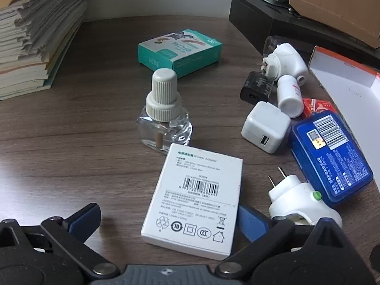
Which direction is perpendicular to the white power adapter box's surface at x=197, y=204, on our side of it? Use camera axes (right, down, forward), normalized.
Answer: [0.06, -0.63, -0.78]
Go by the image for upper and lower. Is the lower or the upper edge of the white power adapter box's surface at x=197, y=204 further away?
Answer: upper
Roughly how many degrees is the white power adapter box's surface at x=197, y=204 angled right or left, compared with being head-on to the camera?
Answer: right by 6 degrees
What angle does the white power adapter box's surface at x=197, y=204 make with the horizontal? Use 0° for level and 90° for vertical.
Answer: 3 degrees
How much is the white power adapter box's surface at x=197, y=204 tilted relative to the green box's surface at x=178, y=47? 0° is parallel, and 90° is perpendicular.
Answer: 4 degrees
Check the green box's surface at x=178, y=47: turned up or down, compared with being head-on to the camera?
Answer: up
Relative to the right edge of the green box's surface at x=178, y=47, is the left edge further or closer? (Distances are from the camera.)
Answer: closer
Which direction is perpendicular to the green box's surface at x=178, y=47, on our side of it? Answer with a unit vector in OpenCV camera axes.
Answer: [0.12, -0.62, -0.78]
